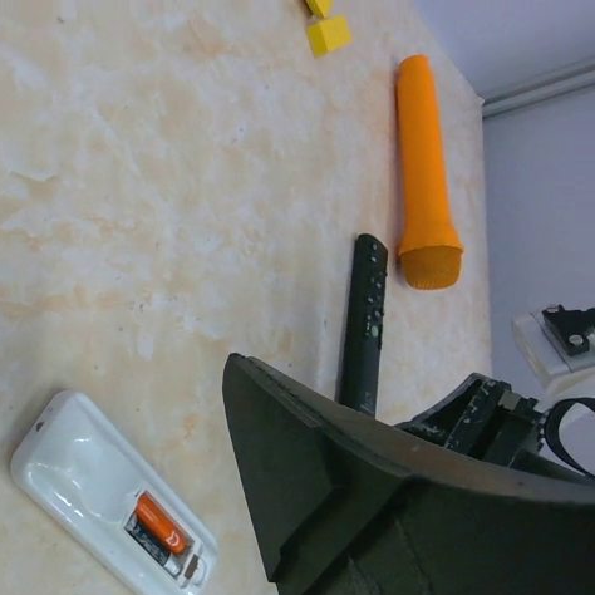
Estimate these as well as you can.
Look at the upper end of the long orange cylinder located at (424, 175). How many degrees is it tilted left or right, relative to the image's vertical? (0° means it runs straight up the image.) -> left by 5 degrees
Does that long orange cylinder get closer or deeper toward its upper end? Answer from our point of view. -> deeper
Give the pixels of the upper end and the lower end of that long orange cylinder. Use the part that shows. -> (414, 56) and (433, 288)
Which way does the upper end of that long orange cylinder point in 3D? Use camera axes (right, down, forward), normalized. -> x=0.00, y=-0.95, z=0.32
